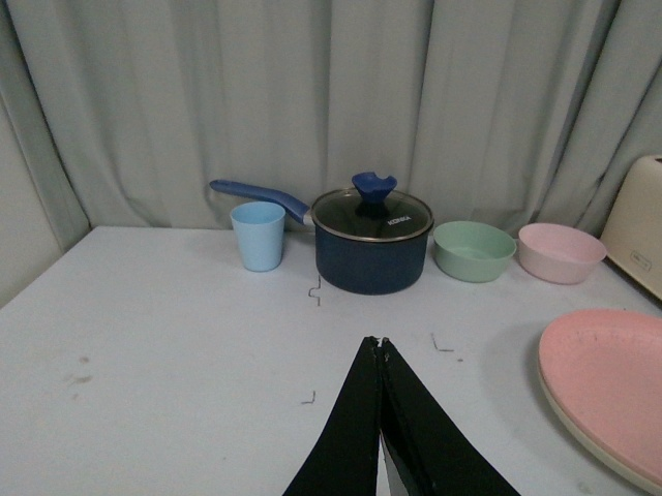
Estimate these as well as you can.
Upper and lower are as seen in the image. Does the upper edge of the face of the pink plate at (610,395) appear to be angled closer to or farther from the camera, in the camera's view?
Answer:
Farther.
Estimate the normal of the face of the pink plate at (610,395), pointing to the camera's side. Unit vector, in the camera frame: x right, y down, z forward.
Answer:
(0.04, -0.87, -0.50)
